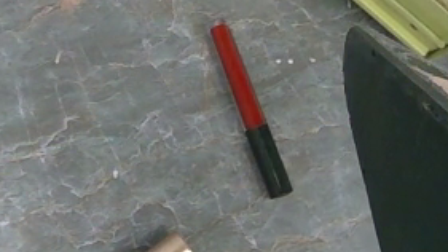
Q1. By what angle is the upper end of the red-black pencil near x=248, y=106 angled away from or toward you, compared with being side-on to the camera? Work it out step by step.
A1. Ends: upper x=217, y=22; lower x=281, y=196
Axis, lower to upper (right, down, forward): x=-0.33, y=-0.93, z=0.14
Result: 9 degrees away from me

